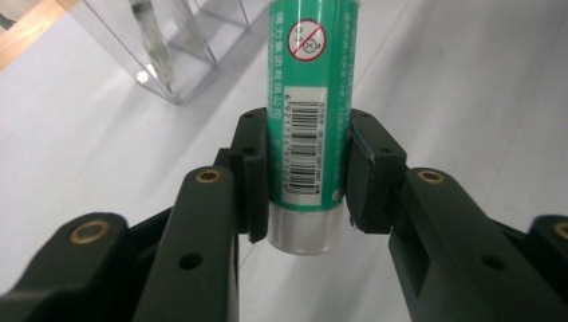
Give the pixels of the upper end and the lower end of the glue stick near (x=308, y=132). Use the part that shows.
(x=316, y=0) and (x=301, y=254)
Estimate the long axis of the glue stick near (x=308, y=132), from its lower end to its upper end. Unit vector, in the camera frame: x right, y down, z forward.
[0.04, -0.97, -0.23]
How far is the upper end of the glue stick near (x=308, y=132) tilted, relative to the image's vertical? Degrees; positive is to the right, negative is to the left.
3
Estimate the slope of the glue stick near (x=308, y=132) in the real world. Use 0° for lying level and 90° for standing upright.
37 deg
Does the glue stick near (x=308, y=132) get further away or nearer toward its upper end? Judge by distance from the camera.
Nearer
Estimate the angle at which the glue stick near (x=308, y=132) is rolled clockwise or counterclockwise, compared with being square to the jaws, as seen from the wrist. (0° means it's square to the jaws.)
Clockwise by 2 deg
